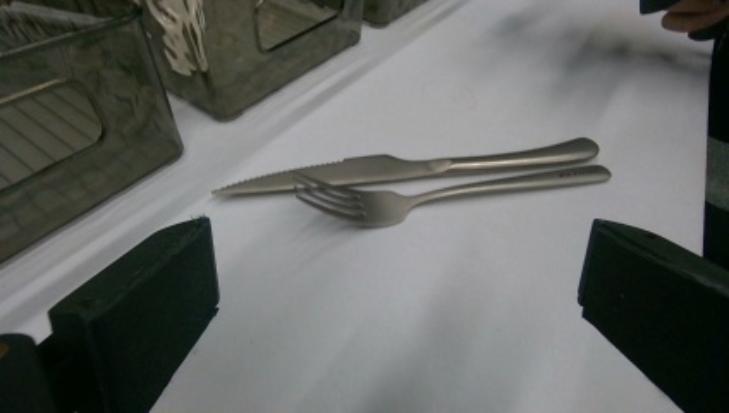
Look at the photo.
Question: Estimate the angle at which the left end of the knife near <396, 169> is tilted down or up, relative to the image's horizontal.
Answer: 5 deg down.

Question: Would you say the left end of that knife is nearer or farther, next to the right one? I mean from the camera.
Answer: Nearer.

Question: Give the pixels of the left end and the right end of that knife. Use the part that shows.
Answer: <212, 184> and <597, 153>

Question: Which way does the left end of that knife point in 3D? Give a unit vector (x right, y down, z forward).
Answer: (-0.98, 0.10, -0.19)

